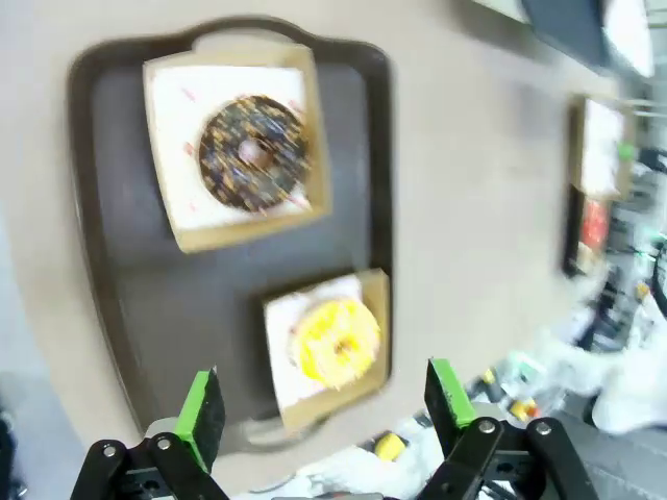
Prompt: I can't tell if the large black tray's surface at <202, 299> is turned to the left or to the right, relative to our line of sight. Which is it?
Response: right

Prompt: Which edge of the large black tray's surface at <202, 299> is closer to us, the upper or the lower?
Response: upper

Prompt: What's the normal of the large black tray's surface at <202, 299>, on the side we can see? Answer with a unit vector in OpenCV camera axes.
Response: x=0.51, y=0.22, z=-0.83

